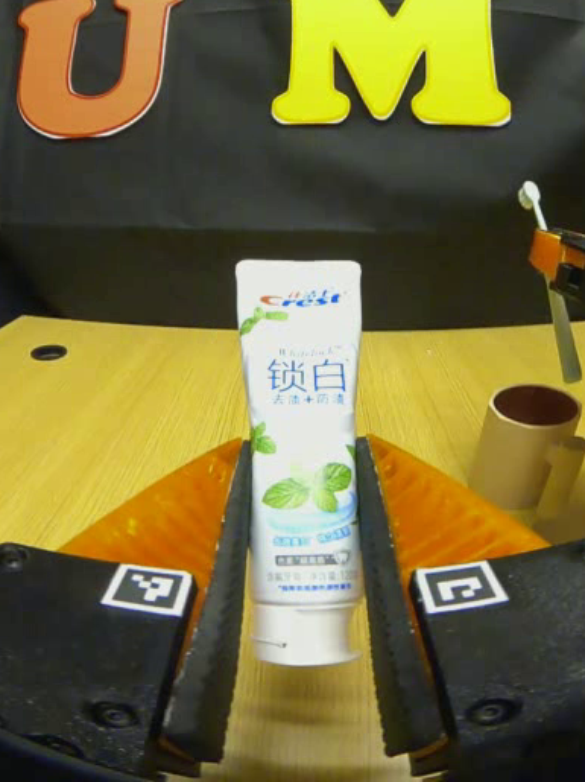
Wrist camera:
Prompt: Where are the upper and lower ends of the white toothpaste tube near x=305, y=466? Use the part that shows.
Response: x=301, y=260 and x=311, y=665

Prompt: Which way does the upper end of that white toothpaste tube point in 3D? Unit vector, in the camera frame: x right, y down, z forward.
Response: x=-0.01, y=-1.00, z=0.09

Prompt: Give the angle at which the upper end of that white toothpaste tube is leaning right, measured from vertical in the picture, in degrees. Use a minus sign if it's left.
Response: -1

